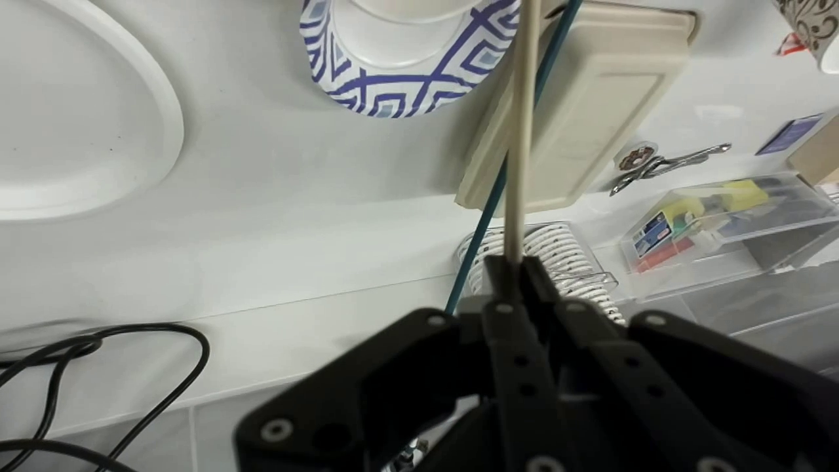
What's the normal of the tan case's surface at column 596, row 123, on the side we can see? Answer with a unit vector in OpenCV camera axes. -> x=0.33, y=0.82, z=-0.47
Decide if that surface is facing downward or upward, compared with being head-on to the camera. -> Down.
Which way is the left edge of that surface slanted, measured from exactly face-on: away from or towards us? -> Towards.
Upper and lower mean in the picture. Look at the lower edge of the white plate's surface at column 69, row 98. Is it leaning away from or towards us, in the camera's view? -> Away.
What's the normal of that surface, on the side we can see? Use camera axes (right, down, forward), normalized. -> x=0.29, y=0.83, z=-0.48
